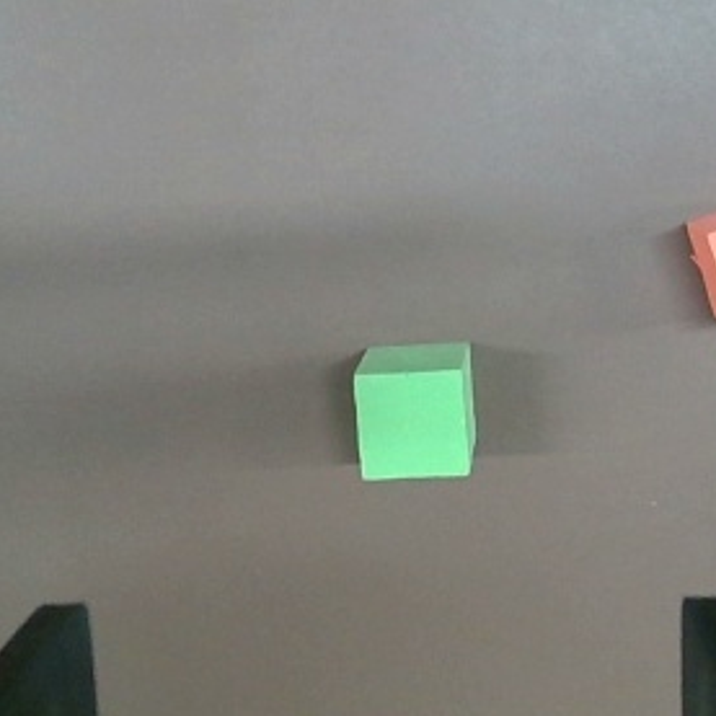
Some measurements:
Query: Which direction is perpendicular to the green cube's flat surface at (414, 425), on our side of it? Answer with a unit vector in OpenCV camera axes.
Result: x=-0.14, y=0.25, z=-0.96
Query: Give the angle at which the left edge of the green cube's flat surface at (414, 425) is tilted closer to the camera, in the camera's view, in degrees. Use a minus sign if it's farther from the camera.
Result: -5
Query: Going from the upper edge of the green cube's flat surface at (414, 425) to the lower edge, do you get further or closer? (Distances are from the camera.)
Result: Further
